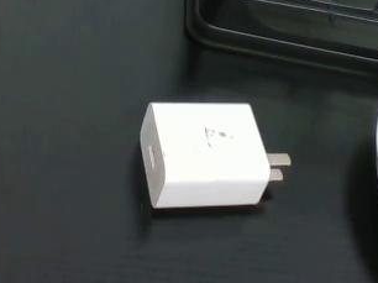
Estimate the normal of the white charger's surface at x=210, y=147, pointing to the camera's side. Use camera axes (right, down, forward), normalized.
x=0.23, y=-0.59, z=-0.77
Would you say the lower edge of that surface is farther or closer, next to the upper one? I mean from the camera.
Closer
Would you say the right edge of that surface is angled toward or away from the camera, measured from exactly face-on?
Away from the camera
